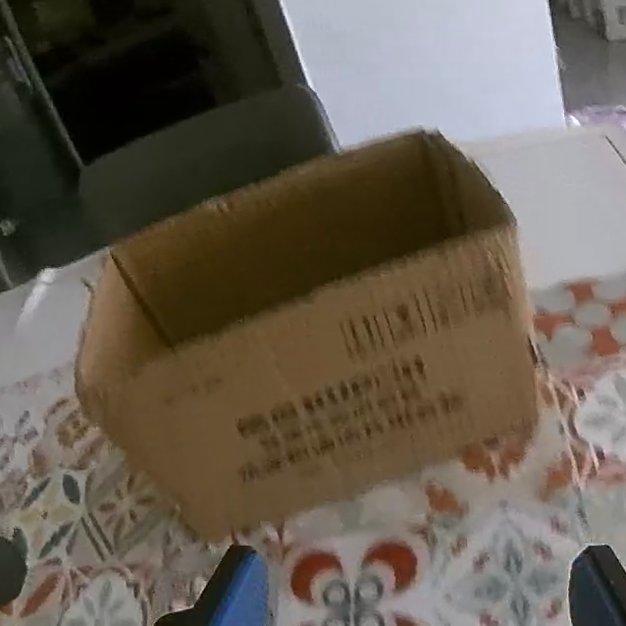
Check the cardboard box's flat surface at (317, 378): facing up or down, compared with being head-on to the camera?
Down.
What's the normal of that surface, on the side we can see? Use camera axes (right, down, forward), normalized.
[0.14, 0.59, -0.79]
